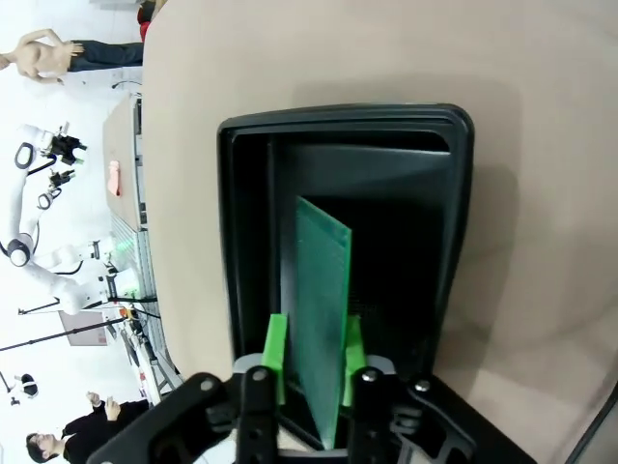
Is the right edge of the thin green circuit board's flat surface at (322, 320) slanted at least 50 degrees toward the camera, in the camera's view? yes
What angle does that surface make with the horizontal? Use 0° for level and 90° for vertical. 23 degrees
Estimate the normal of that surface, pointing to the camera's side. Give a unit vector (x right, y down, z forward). (-0.95, 0.01, -0.30)
